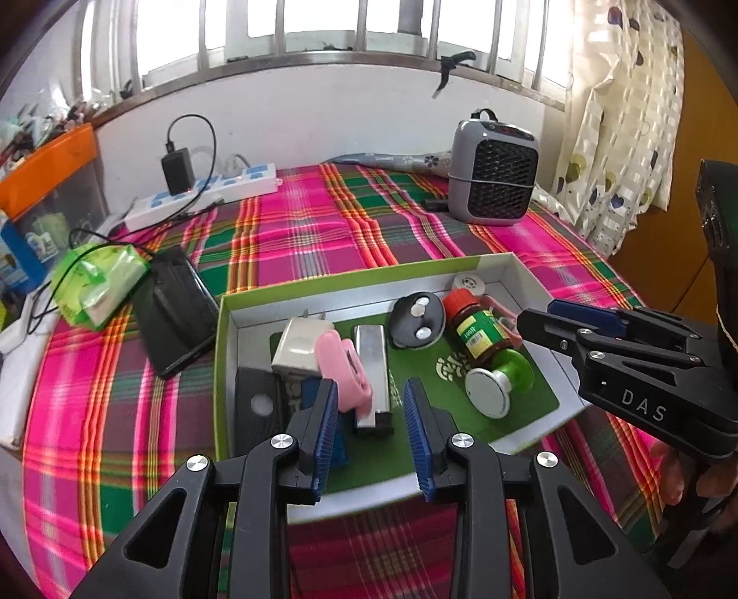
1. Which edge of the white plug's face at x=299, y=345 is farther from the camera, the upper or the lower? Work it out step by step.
Normal (right, down, forward): x=0.04, y=-0.72, z=-0.69
Result: The upper edge
